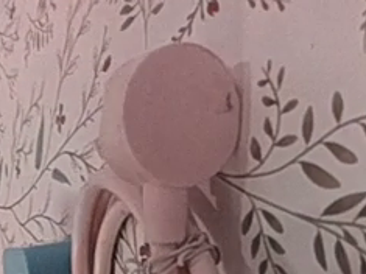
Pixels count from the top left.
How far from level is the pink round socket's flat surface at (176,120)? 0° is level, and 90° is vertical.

87 deg

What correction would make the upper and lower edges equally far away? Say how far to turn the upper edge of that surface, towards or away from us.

turn it 6 deg towards us

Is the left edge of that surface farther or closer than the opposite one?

closer

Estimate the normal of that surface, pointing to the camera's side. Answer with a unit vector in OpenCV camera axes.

(0.48, -0.07, -0.88)

